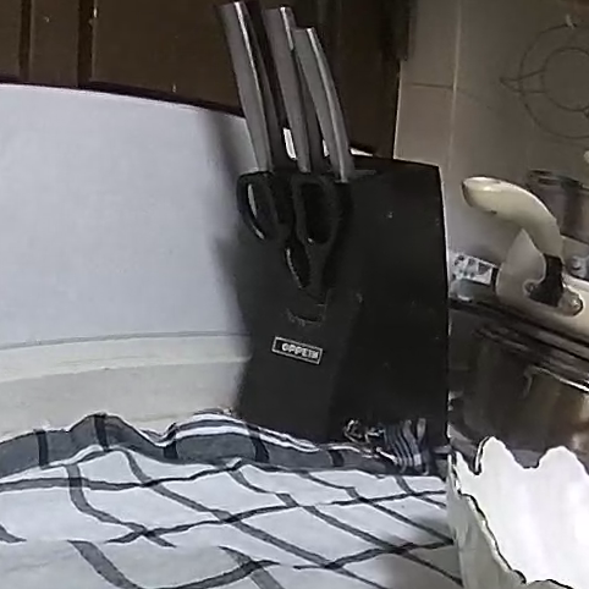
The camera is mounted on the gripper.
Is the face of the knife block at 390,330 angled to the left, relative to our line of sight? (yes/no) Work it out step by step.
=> Normal (right, down, forward): (0.71, 0.15, -0.68)
Result: No.
